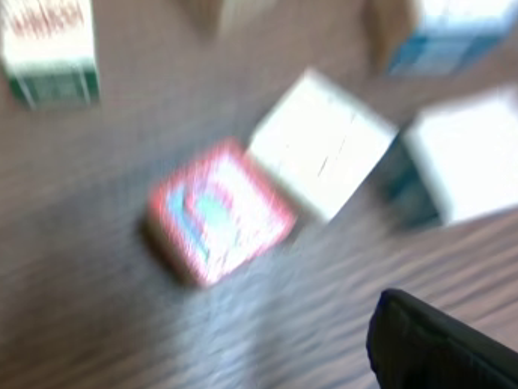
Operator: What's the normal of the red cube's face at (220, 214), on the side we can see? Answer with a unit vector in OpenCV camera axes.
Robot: x=0.18, y=-0.30, z=-0.94
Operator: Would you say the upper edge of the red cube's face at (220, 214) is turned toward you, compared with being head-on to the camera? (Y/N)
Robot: N
